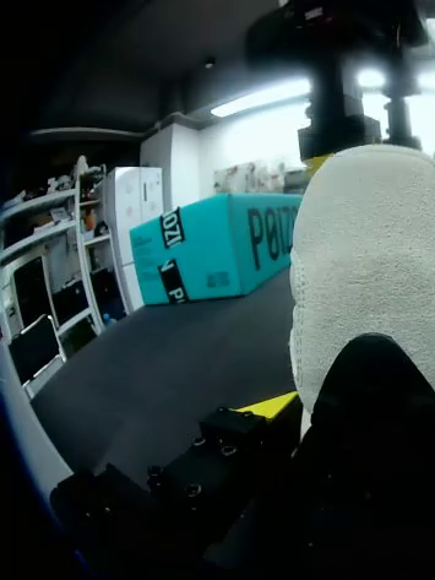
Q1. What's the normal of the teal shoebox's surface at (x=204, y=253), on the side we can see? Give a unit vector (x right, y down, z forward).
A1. (-0.55, 0.34, -0.77)

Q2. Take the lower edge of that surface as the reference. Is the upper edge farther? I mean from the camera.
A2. No.

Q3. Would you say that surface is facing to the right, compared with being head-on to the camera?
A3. No.

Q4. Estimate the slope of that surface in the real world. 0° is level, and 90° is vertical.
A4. 89 degrees.

